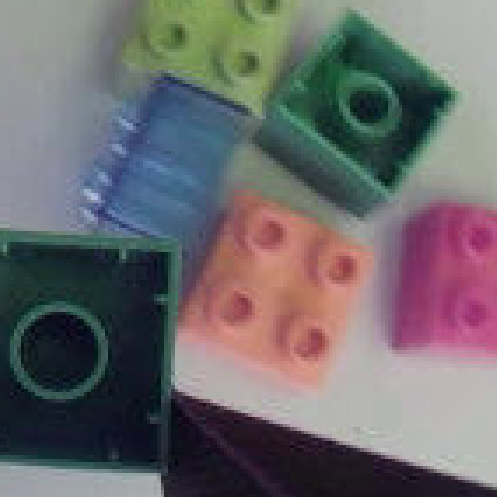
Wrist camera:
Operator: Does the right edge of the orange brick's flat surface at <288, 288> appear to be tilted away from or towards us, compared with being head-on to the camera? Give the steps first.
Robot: Normal (right, down, forward): x=0.25, y=-0.21, z=-0.95
Result: Away from us.
